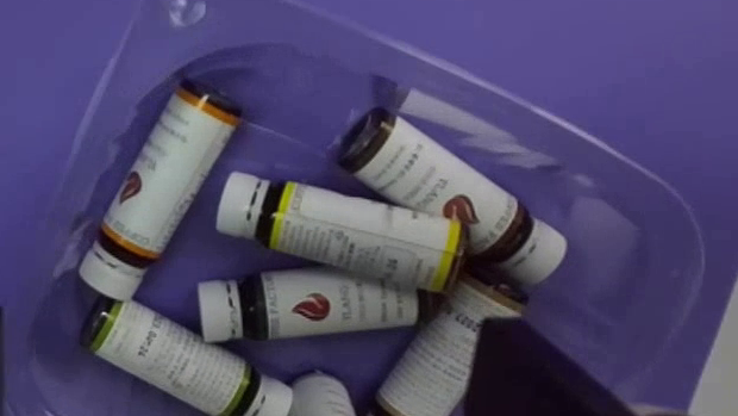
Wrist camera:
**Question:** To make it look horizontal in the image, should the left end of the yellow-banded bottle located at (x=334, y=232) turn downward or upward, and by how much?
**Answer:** Turn it 16° downward.

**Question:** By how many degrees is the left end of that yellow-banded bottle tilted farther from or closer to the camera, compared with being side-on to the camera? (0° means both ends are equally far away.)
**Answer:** 0°.

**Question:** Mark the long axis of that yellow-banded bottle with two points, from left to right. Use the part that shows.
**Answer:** (x=219, y=199) and (x=458, y=267)

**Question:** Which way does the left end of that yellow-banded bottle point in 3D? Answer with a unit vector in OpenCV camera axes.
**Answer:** x=-0.96, y=-0.28, z=-0.02

